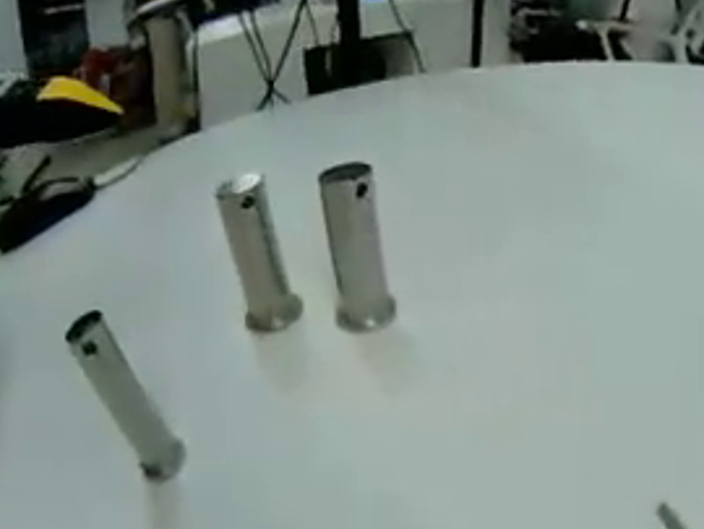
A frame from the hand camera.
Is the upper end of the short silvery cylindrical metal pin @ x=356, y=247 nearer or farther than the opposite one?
nearer
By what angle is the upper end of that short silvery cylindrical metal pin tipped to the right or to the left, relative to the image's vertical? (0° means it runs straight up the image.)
8° left
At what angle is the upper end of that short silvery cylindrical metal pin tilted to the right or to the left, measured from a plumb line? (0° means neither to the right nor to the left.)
0°
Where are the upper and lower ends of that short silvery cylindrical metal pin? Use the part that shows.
x=346, y=164 and x=369, y=330
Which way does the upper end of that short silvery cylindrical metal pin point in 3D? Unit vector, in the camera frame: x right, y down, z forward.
[-0.16, -0.86, -0.49]
